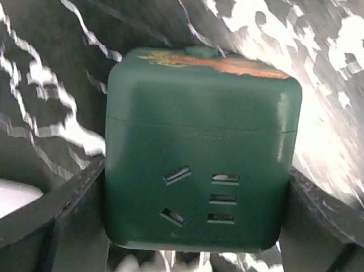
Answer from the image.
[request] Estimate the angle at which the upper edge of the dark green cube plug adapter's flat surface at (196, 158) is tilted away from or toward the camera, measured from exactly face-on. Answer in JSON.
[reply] {"direction": "toward", "degrees": 21}
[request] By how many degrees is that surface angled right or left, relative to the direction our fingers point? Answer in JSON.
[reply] {"direction": "right", "degrees": 3}
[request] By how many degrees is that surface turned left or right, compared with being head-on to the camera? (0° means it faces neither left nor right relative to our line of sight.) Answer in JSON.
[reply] {"direction": "right", "degrees": 2}
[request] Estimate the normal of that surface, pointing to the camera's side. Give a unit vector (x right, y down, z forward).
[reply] (0.00, 0.30, -0.95)
